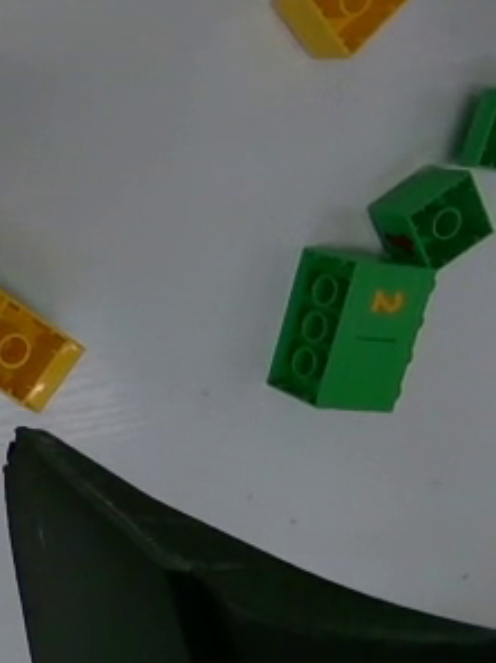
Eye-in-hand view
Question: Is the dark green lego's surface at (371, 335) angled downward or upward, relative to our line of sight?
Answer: Downward.

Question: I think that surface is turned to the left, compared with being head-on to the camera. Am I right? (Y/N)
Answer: N

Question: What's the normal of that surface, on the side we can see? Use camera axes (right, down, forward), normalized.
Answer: [0.58, 0.27, -0.77]

